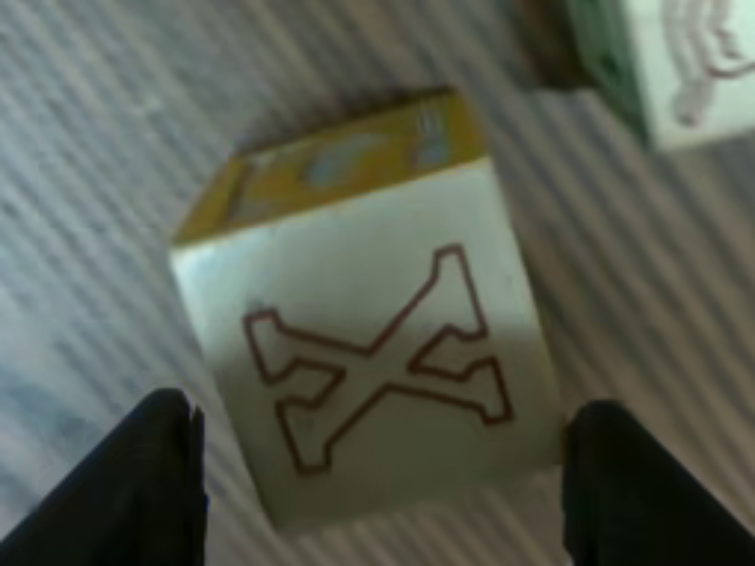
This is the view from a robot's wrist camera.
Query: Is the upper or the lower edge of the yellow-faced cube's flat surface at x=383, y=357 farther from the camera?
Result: lower
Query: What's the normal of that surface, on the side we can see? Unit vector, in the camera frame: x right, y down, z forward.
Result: x=-0.05, y=0.31, z=-0.95
